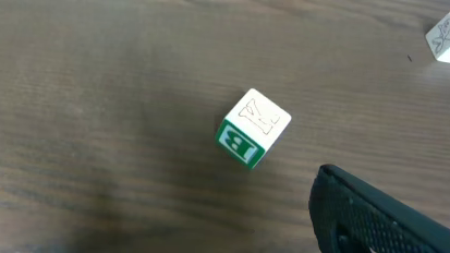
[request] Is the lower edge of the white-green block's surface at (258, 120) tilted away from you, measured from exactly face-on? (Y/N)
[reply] N
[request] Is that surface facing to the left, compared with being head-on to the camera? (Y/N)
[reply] N
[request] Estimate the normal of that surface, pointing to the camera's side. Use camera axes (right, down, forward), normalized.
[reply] (0.25, -0.44, -0.86)
